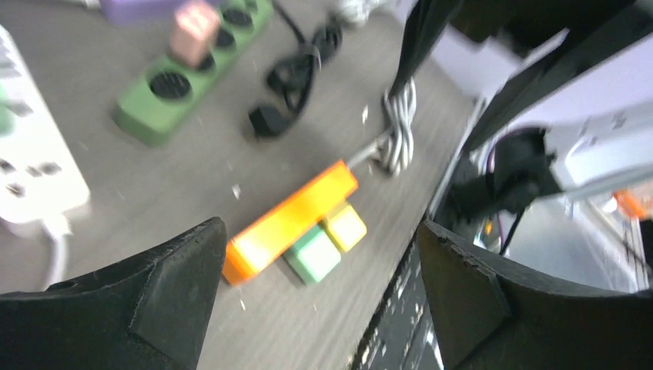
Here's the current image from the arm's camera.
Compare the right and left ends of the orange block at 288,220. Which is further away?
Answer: The right end.
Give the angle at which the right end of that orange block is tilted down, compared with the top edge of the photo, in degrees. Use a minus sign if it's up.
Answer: -40
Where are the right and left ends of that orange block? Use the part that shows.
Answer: 349,169 and 223,275
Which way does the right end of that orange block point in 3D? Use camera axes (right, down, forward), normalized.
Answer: x=0.59, y=-0.49, z=0.65
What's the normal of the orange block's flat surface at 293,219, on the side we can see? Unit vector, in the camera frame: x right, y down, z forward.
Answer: x=0.54, y=-0.36, z=-0.76
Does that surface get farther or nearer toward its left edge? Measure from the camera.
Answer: Nearer.
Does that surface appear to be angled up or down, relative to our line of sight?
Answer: Up.
